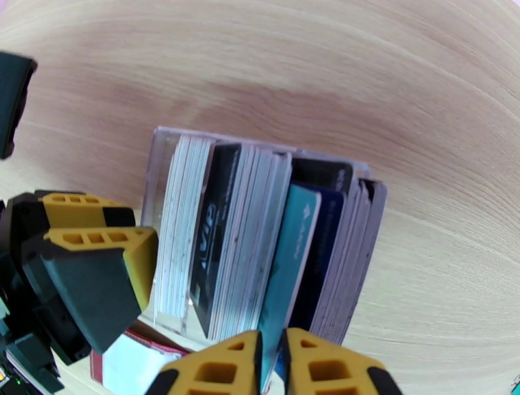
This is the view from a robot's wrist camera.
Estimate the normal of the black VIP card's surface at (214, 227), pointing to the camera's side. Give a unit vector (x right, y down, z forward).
[-0.75, -0.10, -0.65]
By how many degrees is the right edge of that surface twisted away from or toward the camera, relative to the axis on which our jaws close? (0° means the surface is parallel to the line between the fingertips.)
toward by 47°
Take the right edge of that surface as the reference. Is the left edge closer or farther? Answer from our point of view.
farther
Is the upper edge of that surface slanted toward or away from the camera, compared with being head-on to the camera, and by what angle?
away by 3°
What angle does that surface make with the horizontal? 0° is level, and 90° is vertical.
46°
